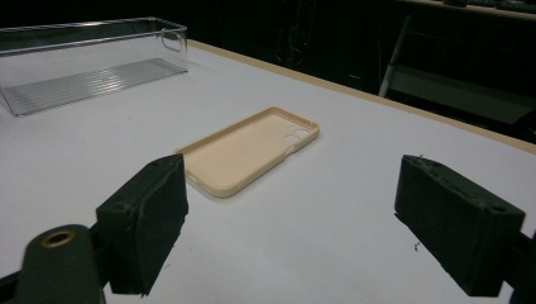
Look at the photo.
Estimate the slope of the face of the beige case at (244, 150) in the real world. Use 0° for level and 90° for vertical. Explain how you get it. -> Normal (right, down, forward): [0.08, -0.81, -0.58]
Up: [0.08, -0.82, -0.57]
Result: 0°
